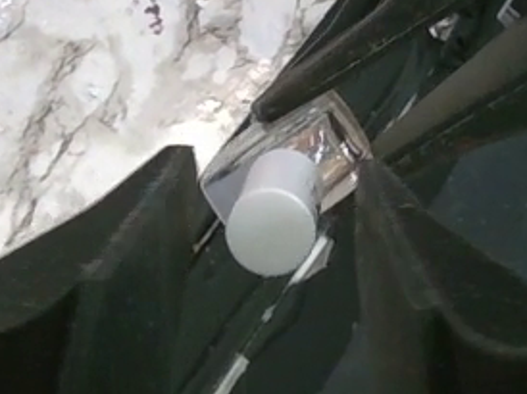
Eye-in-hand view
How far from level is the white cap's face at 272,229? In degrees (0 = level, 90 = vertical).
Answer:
35°.
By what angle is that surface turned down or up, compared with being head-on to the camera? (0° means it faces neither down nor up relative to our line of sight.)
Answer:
22° down.
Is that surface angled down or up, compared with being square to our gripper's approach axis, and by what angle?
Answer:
39° up.
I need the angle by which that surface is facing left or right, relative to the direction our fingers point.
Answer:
3° left.
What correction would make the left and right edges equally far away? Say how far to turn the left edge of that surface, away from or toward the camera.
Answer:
Turn it 5° toward the camera.
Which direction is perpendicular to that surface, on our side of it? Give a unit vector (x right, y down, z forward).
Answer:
[-0.09, 0.33, -0.94]
